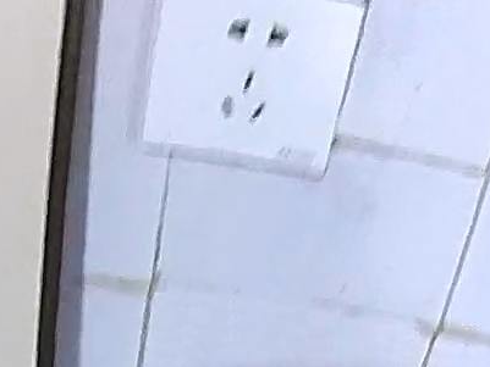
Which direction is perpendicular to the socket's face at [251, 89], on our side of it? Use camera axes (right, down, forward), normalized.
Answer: [0.06, 0.32, -0.94]
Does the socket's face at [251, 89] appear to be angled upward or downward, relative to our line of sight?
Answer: Down
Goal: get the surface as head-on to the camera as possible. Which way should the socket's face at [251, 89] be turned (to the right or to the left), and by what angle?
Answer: Turn it left by 4 degrees
